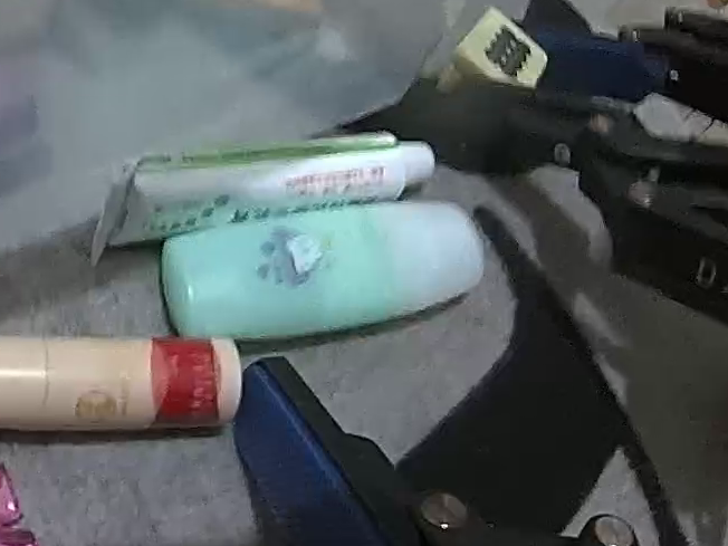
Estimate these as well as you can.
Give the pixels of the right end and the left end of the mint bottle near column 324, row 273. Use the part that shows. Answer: column 484, row 244 and column 161, row 296
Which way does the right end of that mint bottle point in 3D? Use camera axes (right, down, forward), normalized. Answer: x=0.82, y=-0.12, z=0.56
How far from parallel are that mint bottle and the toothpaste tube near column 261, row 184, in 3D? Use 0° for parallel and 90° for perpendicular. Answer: 5 degrees.
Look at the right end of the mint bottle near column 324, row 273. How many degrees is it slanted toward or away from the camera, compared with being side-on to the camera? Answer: 33 degrees away from the camera.
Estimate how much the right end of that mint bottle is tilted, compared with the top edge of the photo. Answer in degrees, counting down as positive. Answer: -9
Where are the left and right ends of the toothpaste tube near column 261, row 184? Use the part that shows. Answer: column 86, row 212 and column 434, row 154
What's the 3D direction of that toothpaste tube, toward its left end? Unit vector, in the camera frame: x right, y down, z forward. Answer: x=-0.77, y=0.18, z=-0.61
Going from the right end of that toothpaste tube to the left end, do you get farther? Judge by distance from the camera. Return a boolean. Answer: False
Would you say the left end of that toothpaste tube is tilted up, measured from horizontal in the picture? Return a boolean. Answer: False
